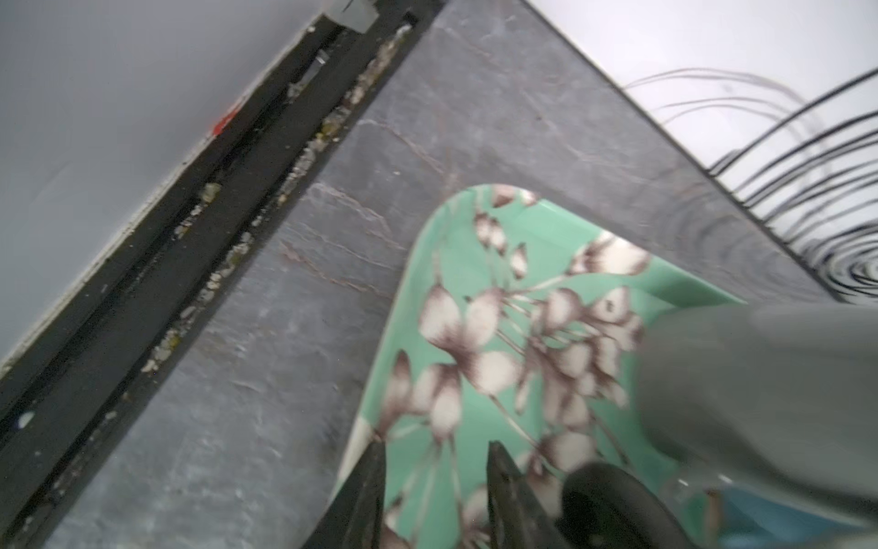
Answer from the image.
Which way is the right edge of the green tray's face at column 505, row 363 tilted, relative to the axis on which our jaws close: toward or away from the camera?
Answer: away
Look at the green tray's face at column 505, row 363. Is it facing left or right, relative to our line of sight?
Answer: right
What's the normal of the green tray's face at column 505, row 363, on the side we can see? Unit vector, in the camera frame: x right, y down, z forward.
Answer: x=0.30, y=-0.15, z=-0.94
